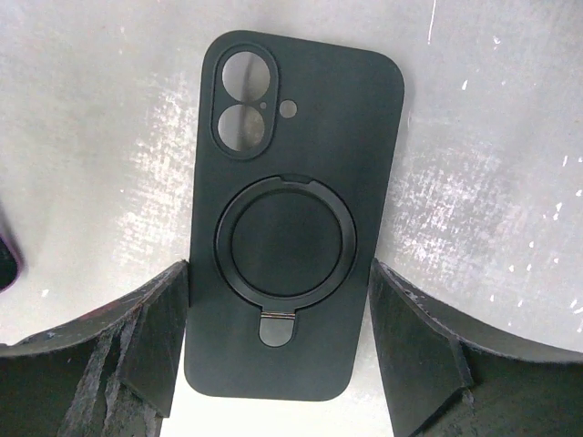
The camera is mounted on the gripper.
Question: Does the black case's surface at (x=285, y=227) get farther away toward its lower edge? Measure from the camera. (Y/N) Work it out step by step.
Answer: Normal (right, down, forward): [0.00, 0.19, -0.98]
Result: Y

